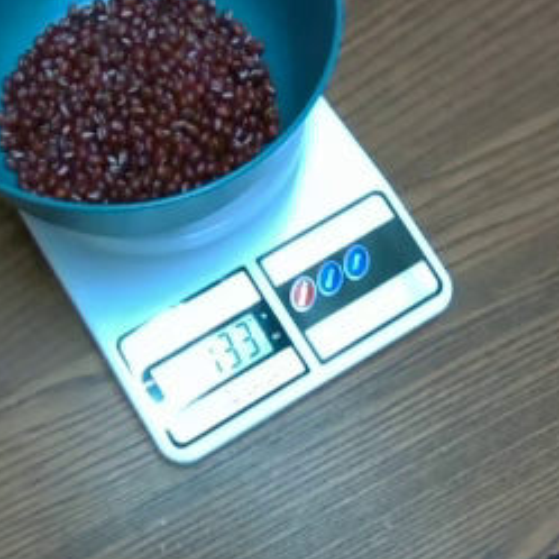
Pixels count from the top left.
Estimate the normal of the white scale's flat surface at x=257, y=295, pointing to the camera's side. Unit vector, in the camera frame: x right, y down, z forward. x=0.15, y=-0.27, z=-0.95
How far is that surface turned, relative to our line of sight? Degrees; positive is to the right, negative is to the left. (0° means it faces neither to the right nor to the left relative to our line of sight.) 7
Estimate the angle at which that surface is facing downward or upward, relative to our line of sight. 15° upward
